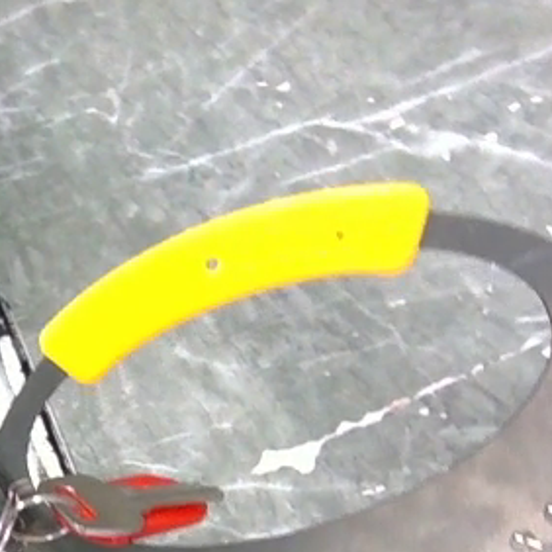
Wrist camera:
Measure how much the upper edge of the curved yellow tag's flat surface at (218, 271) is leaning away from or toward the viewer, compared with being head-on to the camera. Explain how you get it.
Normal (right, down, forward): (0.08, 0.14, -0.99)
Result: toward the viewer by 8°
